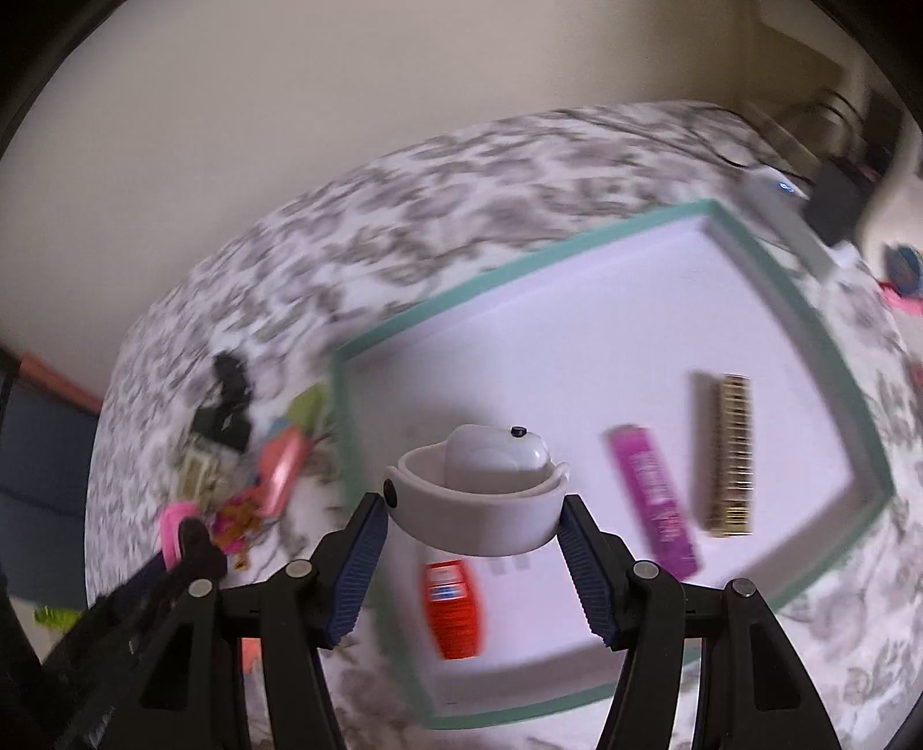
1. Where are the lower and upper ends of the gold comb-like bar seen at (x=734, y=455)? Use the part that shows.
(x=726, y=537) and (x=733, y=374)
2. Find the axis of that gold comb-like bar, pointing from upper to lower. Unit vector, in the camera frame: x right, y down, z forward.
x=-0.21, y=0.92, z=-0.33
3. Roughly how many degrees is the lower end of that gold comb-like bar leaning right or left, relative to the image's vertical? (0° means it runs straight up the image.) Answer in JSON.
{"direction": "left", "degrees": 3}
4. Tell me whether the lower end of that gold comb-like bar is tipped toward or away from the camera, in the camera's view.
Toward
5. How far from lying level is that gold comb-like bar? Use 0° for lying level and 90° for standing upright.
2 deg
